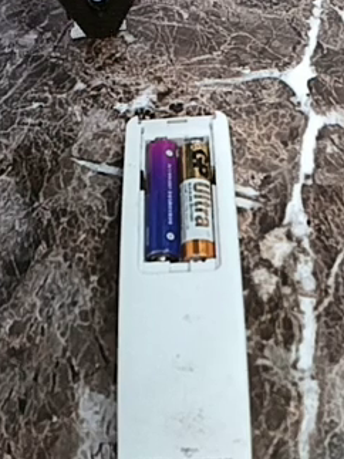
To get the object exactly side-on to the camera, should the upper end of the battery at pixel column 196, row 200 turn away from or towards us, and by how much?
Turn it 33 degrees towards us
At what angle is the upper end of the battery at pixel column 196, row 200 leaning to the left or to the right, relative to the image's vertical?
2 degrees to the left
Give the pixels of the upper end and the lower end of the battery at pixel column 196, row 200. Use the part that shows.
column 194, row 140 and column 198, row 260
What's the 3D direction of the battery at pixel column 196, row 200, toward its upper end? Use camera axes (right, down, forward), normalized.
(0.00, -0.87, 0.49)
